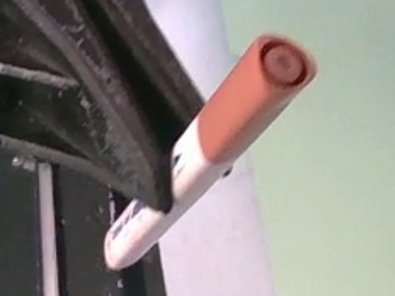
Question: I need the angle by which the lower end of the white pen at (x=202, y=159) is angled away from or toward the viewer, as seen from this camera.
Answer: Away by 57 degrees.

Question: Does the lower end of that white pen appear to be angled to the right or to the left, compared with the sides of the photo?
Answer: Left.

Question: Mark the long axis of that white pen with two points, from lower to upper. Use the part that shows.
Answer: (x=113, y=269) and (x=295, y=43)

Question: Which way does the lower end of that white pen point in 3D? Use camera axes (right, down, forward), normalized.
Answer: x=-0.36, y=0.47, z=0.80

